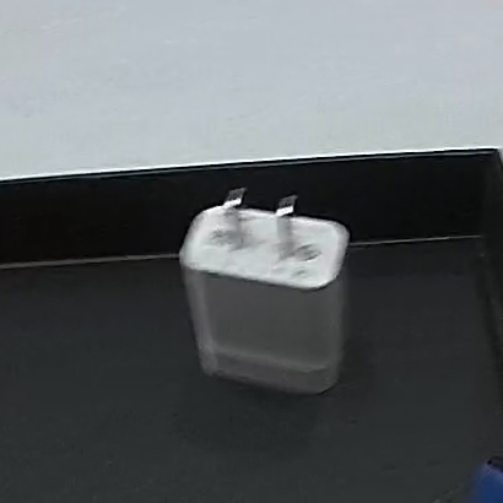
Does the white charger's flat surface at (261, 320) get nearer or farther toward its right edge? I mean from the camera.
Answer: Nearer.
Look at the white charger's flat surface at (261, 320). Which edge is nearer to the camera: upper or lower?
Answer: Upper.
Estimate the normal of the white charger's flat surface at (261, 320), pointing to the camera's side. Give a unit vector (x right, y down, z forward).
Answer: [-0.27, 0.71, -0.65]
